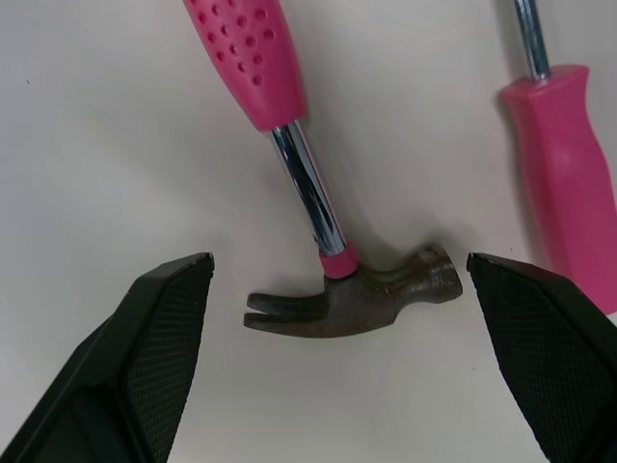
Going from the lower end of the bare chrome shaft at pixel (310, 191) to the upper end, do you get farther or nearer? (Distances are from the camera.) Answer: nearer
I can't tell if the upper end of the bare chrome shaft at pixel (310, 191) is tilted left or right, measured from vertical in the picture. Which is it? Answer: left
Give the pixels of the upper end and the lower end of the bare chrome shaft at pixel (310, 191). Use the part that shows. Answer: (283, 125) and (337, 254)
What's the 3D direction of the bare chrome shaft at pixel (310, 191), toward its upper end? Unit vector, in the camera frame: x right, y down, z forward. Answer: (-0.37, -0.83, -0.41)
